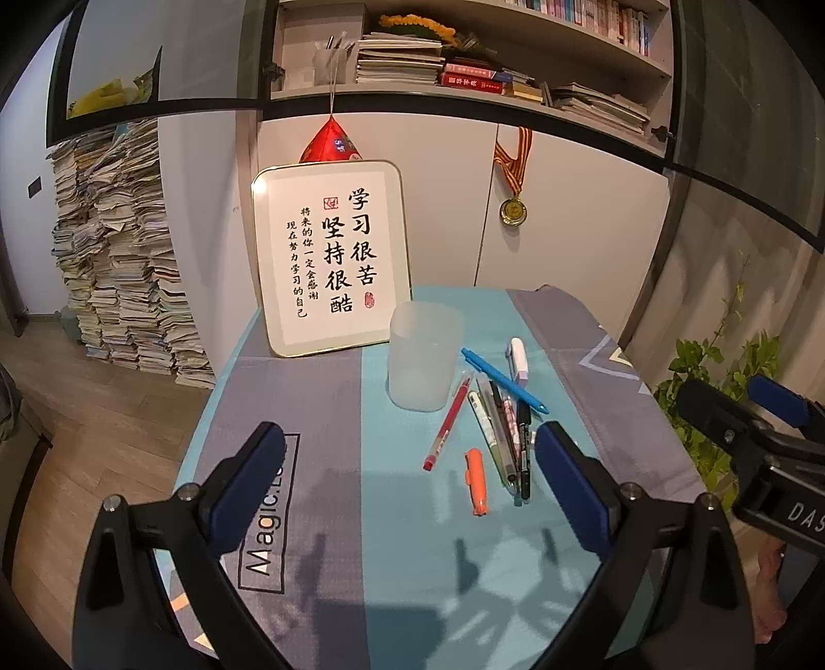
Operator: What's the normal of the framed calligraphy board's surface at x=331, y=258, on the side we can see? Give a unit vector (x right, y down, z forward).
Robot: x=0.34, y=0.18, z=-0.92
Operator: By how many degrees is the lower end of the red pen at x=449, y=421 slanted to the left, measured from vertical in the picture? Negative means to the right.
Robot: 24
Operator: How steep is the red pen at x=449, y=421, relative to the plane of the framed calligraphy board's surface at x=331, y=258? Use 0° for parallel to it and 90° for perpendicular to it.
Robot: 41 degrees
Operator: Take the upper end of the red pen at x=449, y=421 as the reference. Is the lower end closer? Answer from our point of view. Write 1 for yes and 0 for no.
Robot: 1
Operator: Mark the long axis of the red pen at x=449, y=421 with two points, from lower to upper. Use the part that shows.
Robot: x=426, y=470 and x=470, y=371
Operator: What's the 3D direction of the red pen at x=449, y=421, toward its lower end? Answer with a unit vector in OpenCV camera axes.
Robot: x=-0.40, y=0.53, z=-0.75
